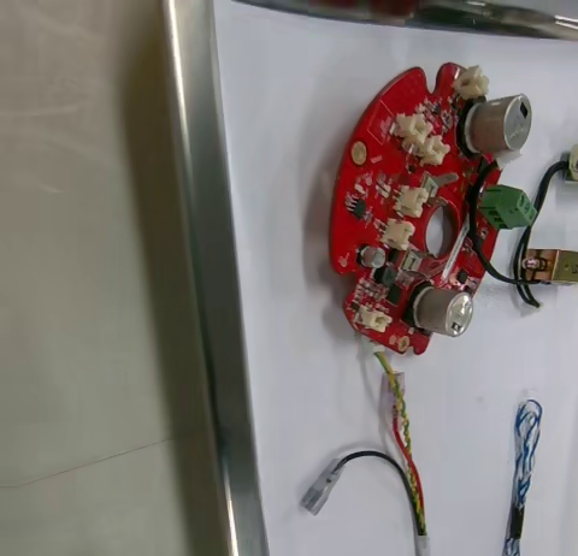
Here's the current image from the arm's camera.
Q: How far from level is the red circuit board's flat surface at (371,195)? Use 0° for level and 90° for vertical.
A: 2°
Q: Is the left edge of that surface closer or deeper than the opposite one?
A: closer
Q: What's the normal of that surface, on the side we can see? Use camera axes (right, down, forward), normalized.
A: x=0.53, y=0.04, z=-0.85
